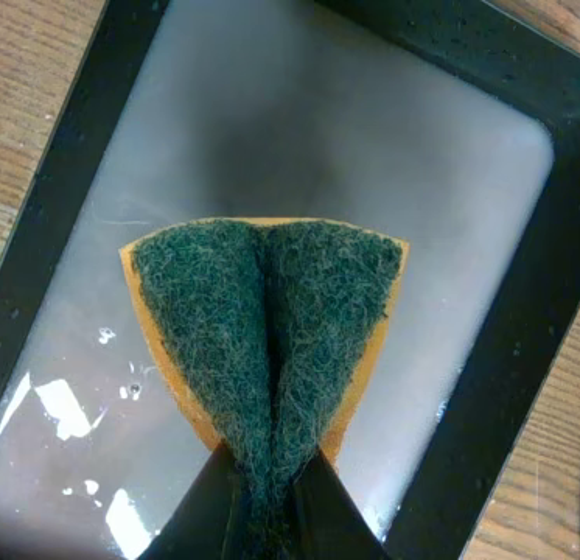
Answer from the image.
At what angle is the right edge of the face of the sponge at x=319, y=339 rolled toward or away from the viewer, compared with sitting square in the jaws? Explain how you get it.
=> Normal (right, down, forward): x=0.07, y=-0.48, z=-0.88
Line between the fingertips: x=1.00, y=0.01, z=0.04
Result: 2 degrees away
